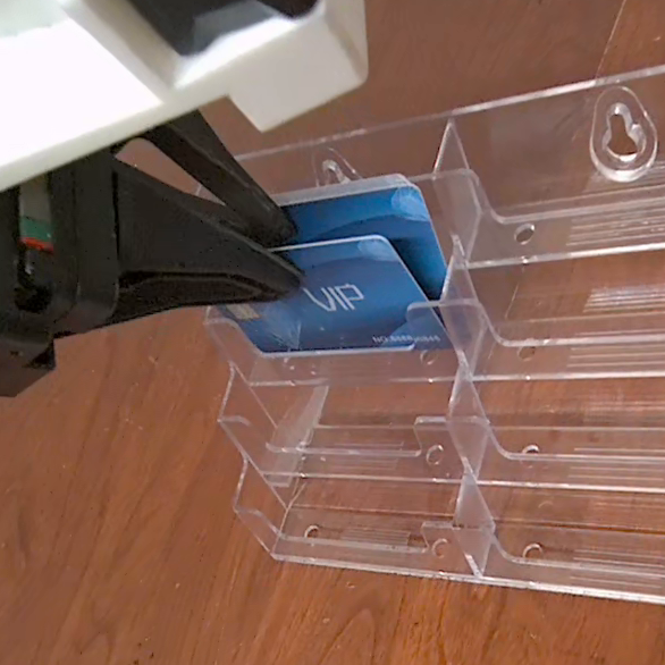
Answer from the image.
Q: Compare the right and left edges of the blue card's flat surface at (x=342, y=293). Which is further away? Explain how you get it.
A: Normal (right, down, forward): x=-0.24, y=0.79, z=-0.56
Result: left
